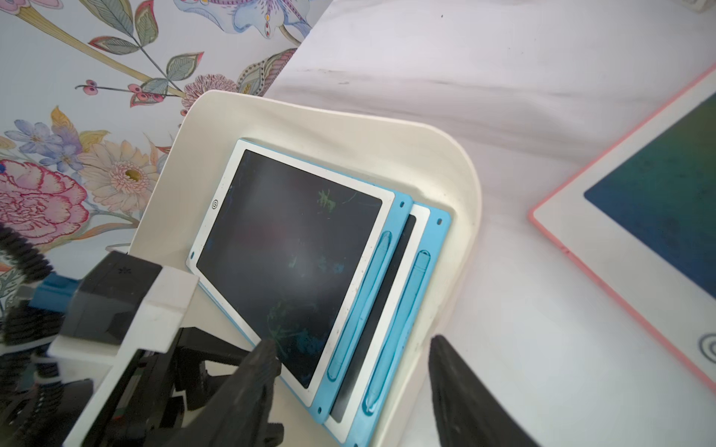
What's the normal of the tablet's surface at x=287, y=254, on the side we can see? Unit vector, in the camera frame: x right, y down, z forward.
x=-0.47, y=-0.12, z=-0.87
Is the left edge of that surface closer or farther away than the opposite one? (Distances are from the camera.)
farther away
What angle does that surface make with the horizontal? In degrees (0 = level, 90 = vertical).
6 degrees
